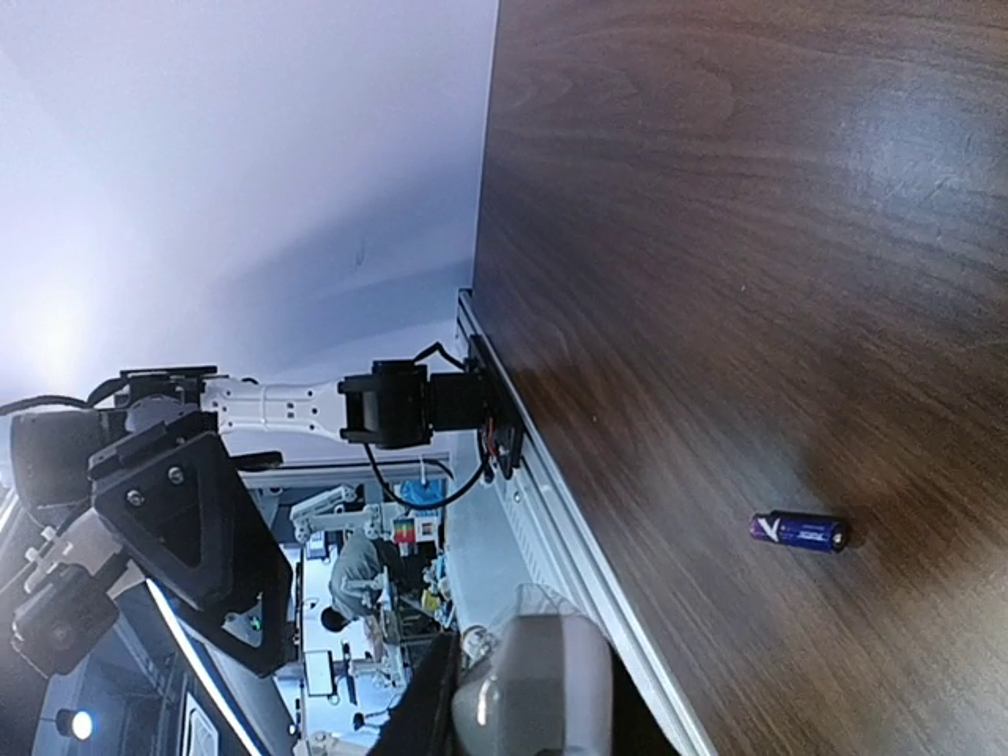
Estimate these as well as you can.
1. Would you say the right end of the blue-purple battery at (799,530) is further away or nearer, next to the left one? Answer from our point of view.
nearer
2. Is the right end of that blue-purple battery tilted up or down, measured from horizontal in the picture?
down
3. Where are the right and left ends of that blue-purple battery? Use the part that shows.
(849,537) and (750,522)
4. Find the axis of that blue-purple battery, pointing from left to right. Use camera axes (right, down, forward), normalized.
[0.29, -0.10, -0.95]
